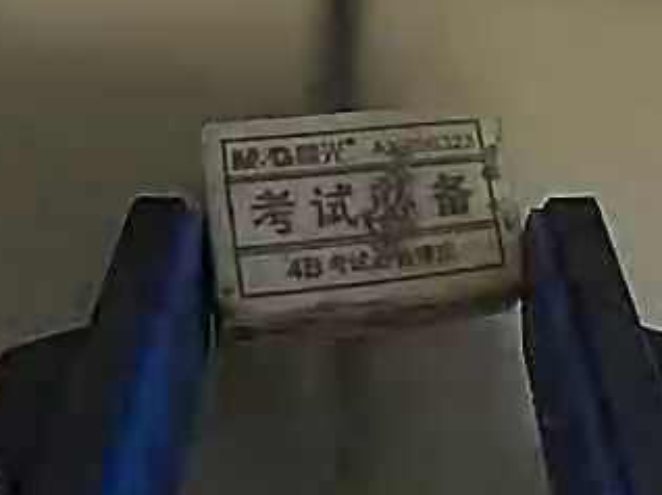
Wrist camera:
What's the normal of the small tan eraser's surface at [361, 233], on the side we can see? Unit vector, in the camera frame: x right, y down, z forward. (0.04, -0.18, -0.98)
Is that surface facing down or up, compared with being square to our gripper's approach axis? Up.
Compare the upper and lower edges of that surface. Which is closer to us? Lower.
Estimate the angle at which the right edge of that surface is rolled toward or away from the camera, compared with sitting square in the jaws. Away by 2 degrees.
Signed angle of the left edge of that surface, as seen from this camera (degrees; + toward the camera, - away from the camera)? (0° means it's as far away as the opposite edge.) 3
